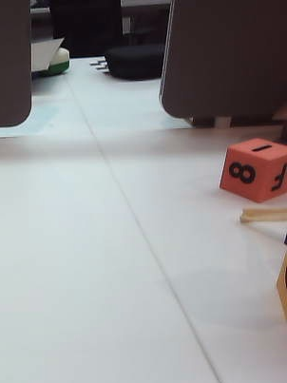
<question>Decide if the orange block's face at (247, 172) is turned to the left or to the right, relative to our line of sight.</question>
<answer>left</answer>
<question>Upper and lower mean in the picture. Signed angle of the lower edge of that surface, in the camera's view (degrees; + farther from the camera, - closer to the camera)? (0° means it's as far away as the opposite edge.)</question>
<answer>13</answer>
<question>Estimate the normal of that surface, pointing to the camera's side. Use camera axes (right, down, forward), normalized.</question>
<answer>x=-0.69, y=0.21, z=-0.70</answer>
